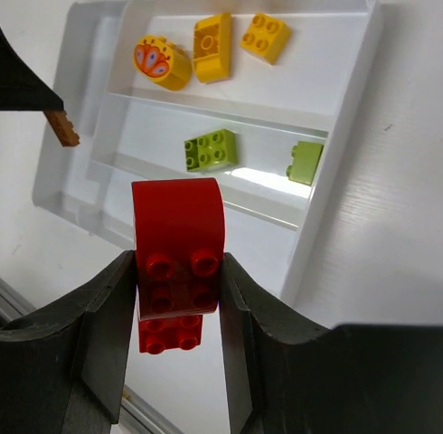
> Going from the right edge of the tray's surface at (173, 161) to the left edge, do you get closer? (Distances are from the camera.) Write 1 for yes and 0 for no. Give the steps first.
Normal (right, down, forward): (-0.52, -0.02, -0.85)
Result: 0
